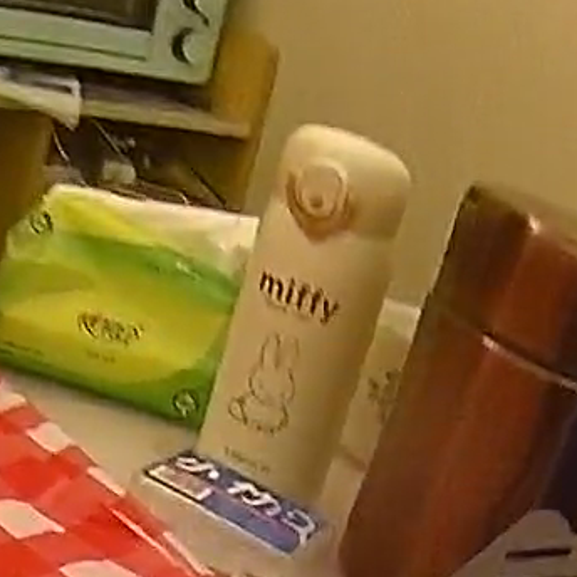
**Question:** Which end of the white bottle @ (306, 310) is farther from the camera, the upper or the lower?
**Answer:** The lower end

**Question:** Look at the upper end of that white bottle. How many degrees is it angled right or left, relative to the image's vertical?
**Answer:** Right by 13 deg

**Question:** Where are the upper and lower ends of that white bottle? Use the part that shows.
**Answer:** (344, 132) and (261, 489)

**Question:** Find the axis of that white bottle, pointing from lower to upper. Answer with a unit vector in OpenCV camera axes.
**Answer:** [0.24, -0.94, -0.25]

